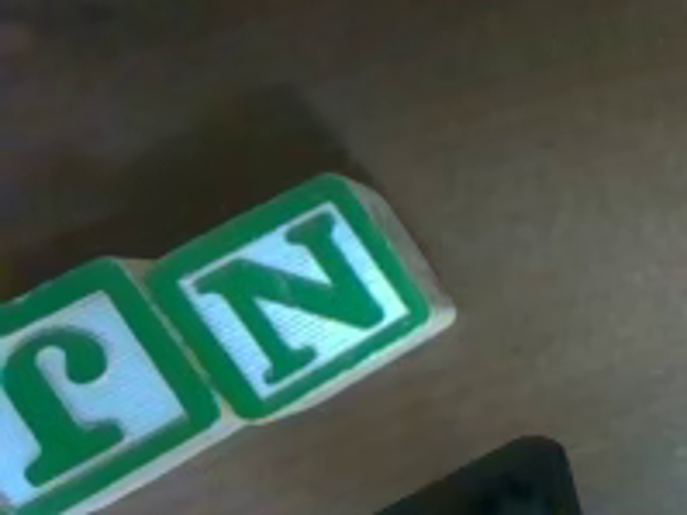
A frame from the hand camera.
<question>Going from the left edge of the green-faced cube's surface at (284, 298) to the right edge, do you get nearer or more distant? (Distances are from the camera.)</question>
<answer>nearer</answer>
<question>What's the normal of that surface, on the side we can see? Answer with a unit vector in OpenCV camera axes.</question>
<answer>(-0.20, -0.05, -0.98)</answer>
